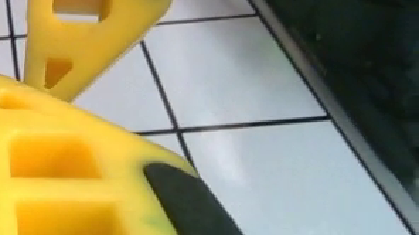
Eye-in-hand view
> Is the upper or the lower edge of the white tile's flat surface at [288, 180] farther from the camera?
the upper edge
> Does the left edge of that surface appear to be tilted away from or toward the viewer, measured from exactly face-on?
toward the viewer
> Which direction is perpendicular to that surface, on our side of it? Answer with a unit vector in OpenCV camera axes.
x=0.16, y=-0.63, z=-0.76
